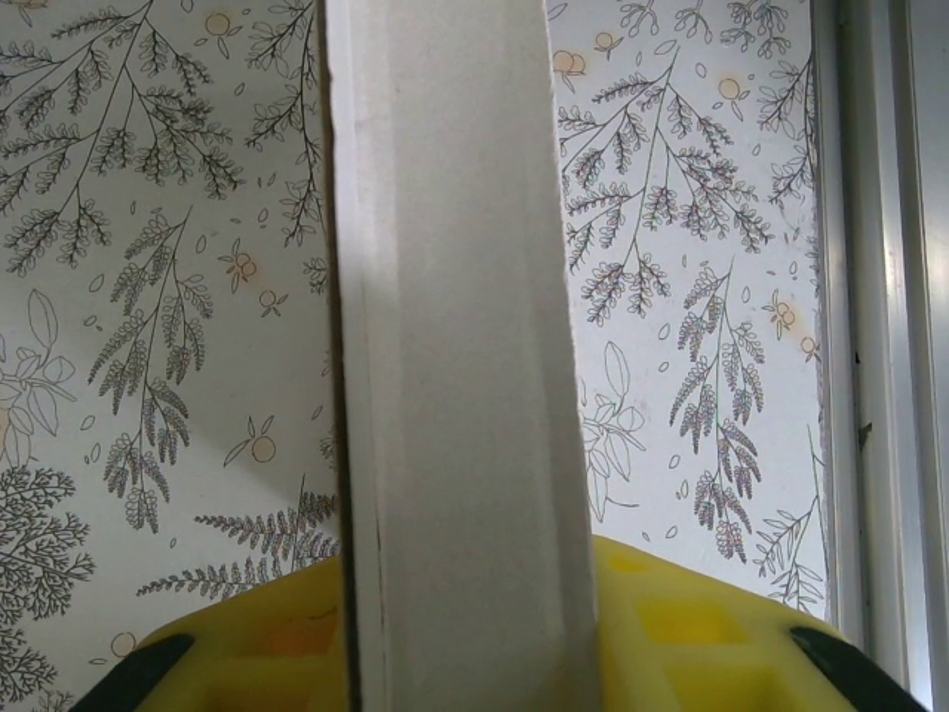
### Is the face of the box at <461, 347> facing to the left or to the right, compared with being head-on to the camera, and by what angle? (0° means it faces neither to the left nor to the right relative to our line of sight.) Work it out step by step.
Normal (right, down, forward): [0.16, -0.15, -0.98]
Result: right by 8°

